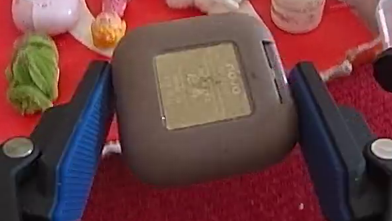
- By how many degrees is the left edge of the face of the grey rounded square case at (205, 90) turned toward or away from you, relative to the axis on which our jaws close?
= 3° toward
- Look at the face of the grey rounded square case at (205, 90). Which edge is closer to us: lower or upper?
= lower
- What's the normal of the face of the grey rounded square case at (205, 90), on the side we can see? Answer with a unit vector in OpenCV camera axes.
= (0.05, -0.34, -0.94)
